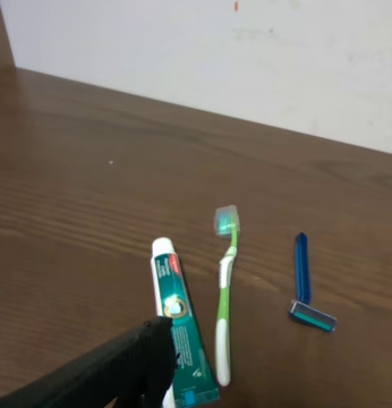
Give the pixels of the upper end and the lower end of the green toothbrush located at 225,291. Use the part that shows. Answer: 231,205 and 219,386
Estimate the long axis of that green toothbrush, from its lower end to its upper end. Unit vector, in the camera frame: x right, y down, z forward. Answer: x=0.11, y=-0.57, z=0.82
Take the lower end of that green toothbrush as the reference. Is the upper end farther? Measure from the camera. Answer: Yes
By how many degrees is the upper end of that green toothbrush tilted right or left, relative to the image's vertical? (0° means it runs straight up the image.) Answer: 4 degrees right
